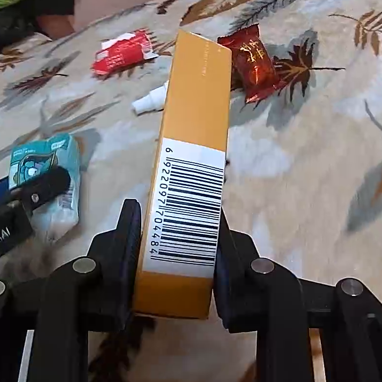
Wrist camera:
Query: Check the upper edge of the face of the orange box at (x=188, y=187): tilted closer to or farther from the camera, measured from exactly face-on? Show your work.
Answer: Normal (right, down, forward): (0.28, -0.18, -0.94)
Result: farther from the camera
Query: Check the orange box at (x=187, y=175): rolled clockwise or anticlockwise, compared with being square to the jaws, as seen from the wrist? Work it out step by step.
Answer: Ends: upper (x=205, y=33); lower (x=165, y=316)
Axis, lower to upper (right, down, forward): (0.13, -0.97, 0.22)
Fingers: (-0.07, -0.44, 0.89)
Result: clockwise
